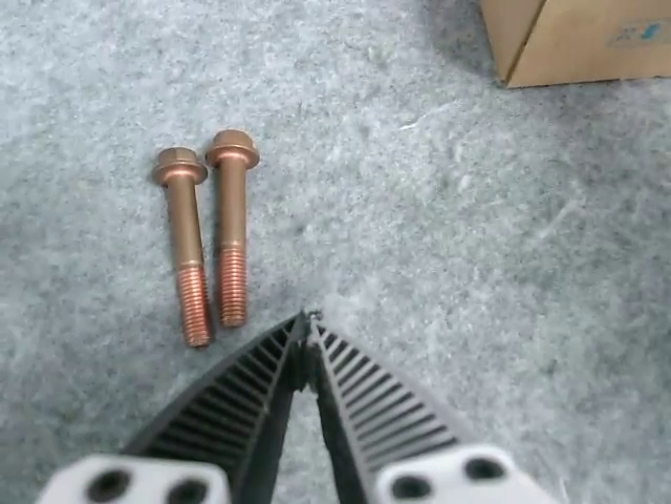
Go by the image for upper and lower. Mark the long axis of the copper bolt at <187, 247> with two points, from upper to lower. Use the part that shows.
<176, 147> and <198, 346>
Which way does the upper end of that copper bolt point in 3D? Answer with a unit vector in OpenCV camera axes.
(-0.19, -0.94, 0.29)
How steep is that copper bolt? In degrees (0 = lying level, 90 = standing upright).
4 deg
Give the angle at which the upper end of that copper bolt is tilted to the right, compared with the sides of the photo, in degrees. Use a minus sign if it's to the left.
-6
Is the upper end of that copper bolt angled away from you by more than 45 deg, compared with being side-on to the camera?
No
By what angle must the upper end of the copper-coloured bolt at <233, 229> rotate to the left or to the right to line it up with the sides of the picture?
0 deg
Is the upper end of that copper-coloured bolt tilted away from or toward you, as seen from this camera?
Away
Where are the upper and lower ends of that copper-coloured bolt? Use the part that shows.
<232, 130> and <233, 326>
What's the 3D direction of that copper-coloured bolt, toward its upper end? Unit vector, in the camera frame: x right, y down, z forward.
(-0.06, -0.96, 0.28)
